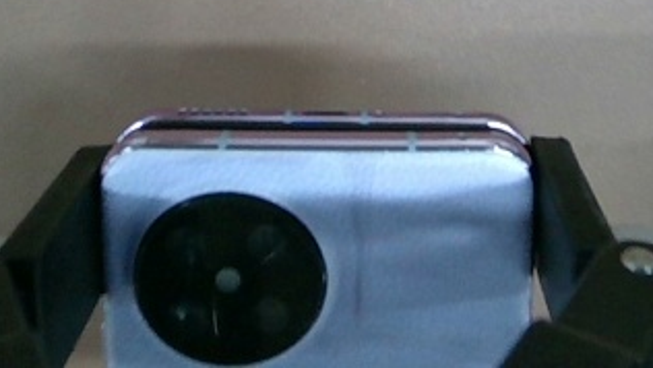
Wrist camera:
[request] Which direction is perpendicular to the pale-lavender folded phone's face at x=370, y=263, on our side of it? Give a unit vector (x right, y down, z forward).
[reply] [0.01, 0.40, -0.92]
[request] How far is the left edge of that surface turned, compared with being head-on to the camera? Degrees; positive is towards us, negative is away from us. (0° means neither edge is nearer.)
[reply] 4
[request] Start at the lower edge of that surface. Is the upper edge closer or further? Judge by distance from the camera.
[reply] closer
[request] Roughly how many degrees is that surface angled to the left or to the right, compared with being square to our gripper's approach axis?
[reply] 3° to the right
